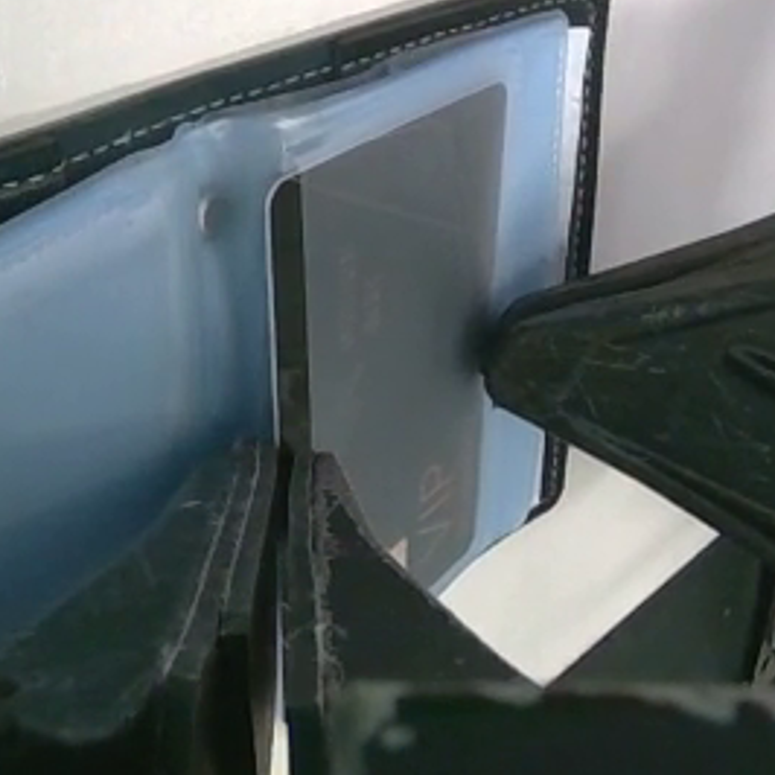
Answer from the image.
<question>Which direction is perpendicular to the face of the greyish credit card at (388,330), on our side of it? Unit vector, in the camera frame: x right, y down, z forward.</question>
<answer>[0.76, 0.30, -0.57]</answer>
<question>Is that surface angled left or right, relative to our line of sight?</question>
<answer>right</answer>
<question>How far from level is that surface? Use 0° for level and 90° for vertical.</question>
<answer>2 deg</answer>
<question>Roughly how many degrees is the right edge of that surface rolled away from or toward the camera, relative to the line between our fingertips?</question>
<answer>48 deg away from the camera</answer>
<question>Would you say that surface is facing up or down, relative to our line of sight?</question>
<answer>down</answer>
